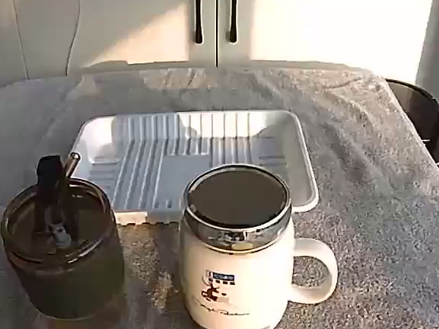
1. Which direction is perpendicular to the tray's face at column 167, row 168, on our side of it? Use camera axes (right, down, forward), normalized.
(-0.03, -0.81, -0.58)
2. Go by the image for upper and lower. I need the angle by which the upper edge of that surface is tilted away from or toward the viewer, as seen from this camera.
54 degrees away from the viewer
